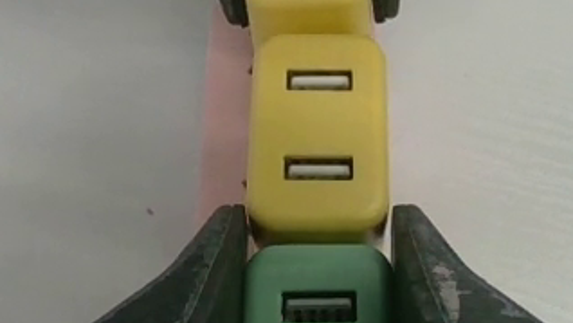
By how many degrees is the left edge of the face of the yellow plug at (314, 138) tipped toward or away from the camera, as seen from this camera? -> 2° away
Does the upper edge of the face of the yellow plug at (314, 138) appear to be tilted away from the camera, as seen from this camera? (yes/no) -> yes
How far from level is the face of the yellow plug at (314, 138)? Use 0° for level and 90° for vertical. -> 2°
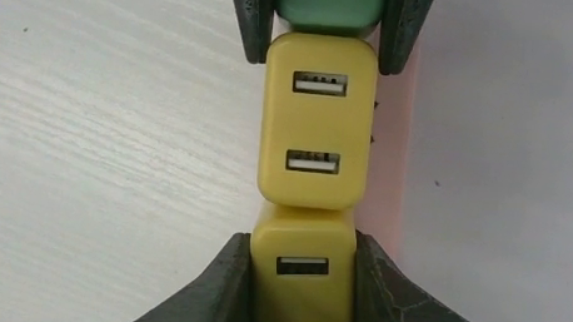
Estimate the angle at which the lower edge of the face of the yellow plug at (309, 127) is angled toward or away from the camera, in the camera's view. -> 4° away
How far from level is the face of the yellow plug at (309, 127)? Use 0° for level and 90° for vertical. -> 1°
